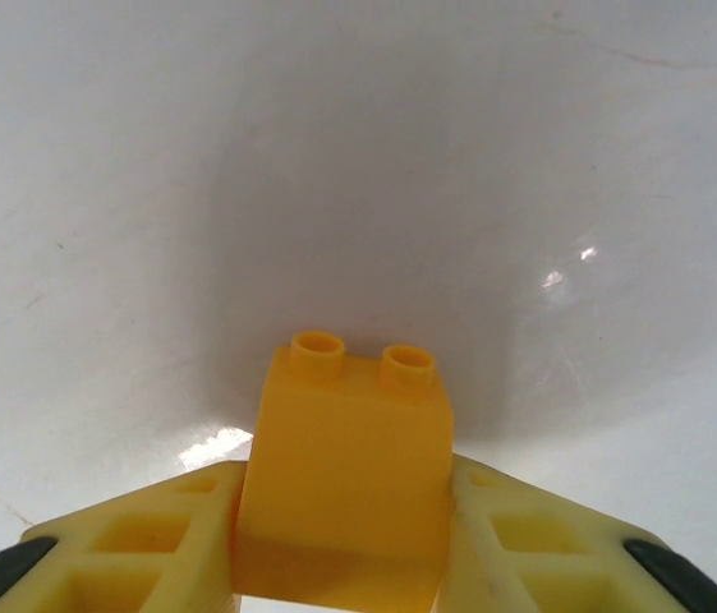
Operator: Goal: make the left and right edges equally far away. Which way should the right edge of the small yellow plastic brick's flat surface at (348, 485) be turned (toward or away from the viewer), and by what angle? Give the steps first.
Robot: Normal (right, down, forward): (0.09, -0.21, -0.97)
Result: turn it toward the viewer by 4°
